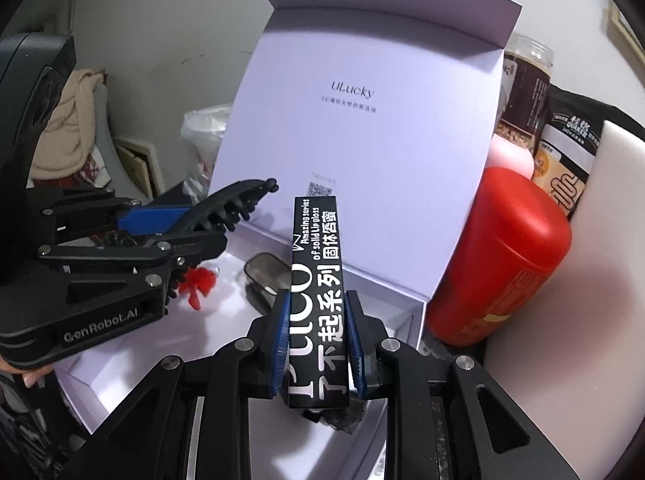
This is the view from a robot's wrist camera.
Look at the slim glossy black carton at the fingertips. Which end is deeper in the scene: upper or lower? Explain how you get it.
Ends: upper 319,195; lower 316,410
Axis, lower to upper (right, down, forward): x=0.00, y=-0.82, z=0.57
Result: Upper.
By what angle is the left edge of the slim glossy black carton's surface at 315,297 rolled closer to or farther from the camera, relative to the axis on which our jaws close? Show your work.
Normal (right, down, forward): x=-0.02, y=-0.57, z=-0.82
Line between the fingertips: x=1.00, y=0.00, z=0.02
Result: 2 degrees farther.
